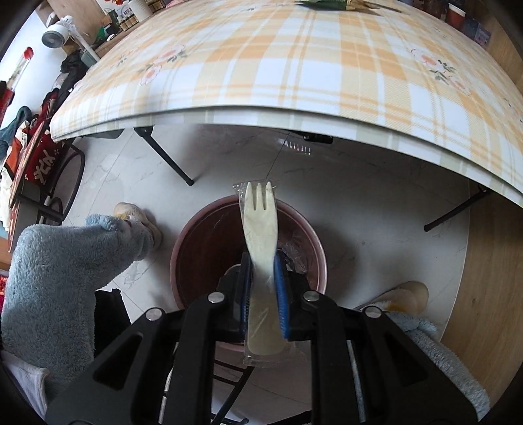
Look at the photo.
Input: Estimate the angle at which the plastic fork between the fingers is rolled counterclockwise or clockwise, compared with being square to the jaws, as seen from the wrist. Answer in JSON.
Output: {"direction": "counterclockwise", "degrees": 3}
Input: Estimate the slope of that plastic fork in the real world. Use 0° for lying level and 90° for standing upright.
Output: 5 deg
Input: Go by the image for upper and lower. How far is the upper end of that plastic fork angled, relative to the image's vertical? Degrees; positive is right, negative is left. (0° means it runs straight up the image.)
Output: -2
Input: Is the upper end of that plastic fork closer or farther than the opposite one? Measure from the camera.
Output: farther
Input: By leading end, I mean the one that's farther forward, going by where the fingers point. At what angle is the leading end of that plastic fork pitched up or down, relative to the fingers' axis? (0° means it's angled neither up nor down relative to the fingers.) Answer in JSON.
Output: {"direction": "up", "degrees": 51}
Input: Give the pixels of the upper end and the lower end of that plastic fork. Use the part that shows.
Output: column 259, row 182 and column 265, row 355
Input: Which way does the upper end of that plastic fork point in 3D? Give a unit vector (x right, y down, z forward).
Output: (-0.03, -0.92, 0.39)
